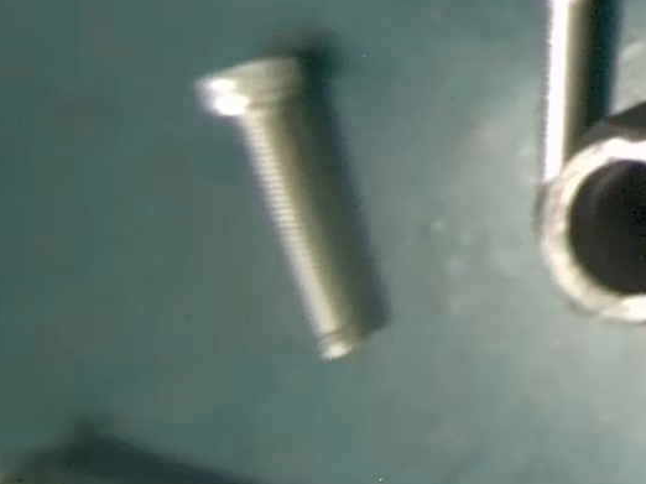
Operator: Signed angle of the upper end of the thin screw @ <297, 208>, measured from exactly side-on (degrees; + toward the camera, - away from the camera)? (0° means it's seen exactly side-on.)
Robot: 7
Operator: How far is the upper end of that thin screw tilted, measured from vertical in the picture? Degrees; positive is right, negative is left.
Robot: -20
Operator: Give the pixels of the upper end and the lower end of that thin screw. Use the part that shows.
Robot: <245, 63> and <349, 353>
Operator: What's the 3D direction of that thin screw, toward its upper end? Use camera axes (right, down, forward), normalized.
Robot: (-0.36, -0.92, -0.15)
